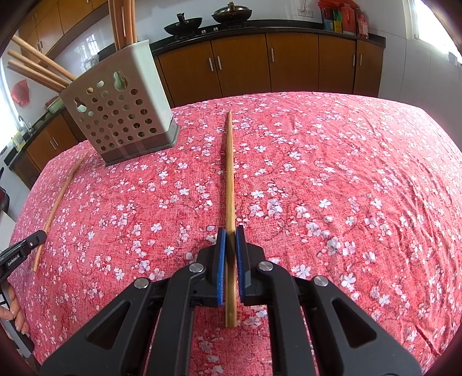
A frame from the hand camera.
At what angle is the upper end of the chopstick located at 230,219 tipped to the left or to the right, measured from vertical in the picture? 0 deg
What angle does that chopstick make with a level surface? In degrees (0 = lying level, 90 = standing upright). 0 deg
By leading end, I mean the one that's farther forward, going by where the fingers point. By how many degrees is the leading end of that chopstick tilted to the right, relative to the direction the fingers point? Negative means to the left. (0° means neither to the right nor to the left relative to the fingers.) -1
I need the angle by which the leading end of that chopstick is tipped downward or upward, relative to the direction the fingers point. 35 deg up
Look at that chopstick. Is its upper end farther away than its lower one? Yes
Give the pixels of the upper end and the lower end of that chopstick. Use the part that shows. 229,110 and 231,327
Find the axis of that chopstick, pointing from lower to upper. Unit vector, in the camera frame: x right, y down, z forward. [-0.01, -0.77, 0.64]
